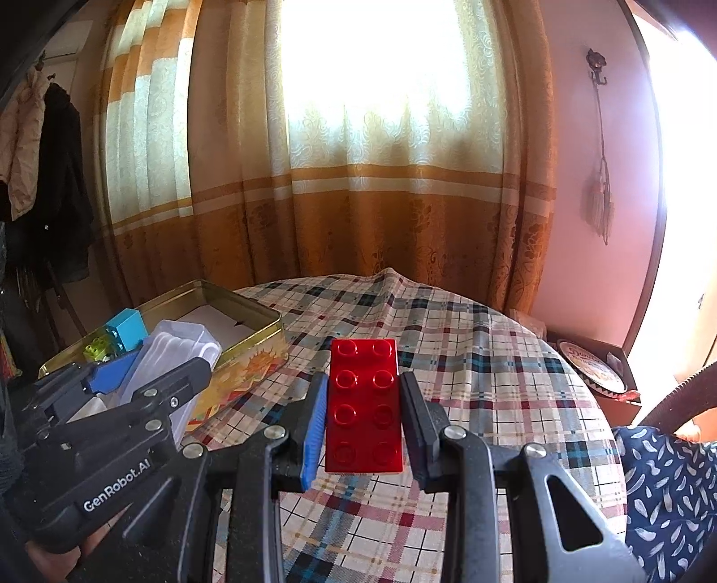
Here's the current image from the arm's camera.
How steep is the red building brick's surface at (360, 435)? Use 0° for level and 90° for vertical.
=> 35 degrees.
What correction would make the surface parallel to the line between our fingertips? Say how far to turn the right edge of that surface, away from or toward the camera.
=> Turn it away from the camera by 5 degrees.
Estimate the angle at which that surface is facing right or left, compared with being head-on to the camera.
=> Left by 5 degrees.
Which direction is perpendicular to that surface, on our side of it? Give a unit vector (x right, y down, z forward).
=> x=-0.09, y=-0.48, z=-0.87
